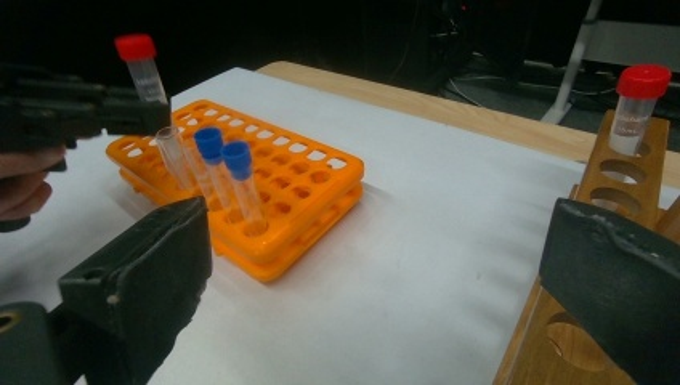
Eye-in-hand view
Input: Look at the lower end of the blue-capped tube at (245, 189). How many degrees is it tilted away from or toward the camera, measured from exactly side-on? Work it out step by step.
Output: Ends: lower (259, 234); upper (231, 142)
Axis, upper to lower (right, down, forward): x=0.03, y=0.71, z=0.70
Result: 42° away from the camera
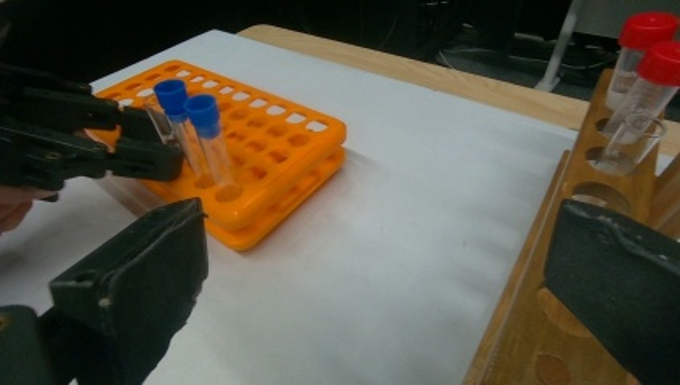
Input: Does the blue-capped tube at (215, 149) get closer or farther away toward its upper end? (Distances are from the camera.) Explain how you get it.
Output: Ends: upper (197, 95); lower (232, 199)
Axis, lower to upper (right, down, forward): x=0.02, y=-0.65, z=-0.76
Result: Closer
